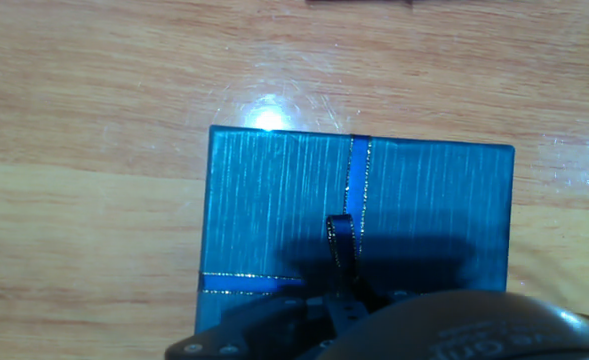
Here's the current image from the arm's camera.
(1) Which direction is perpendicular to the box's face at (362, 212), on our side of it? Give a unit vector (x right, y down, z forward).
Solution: x=0.03, y=-0.07, z=-1.00
